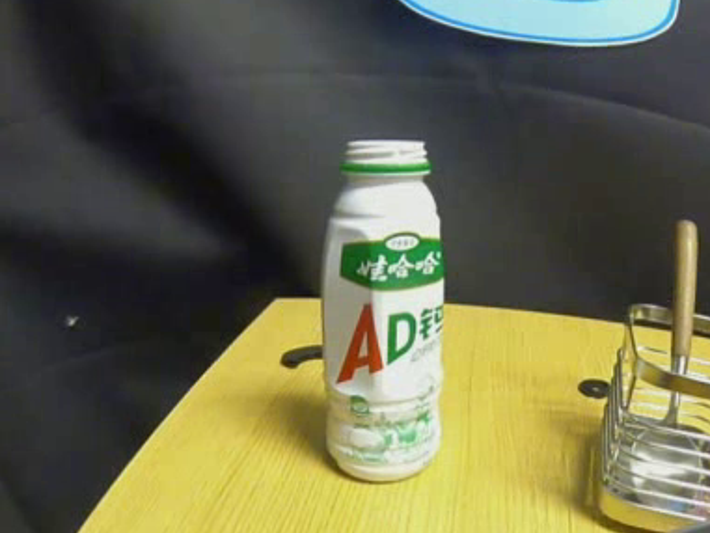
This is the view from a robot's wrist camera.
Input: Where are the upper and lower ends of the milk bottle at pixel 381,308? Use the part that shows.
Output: 388,138 and 378,481
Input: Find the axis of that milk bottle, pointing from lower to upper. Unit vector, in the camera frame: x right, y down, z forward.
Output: (0.01, -1.00, -0.06)
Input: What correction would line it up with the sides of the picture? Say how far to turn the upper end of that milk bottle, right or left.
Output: turn it left by 2 degrees
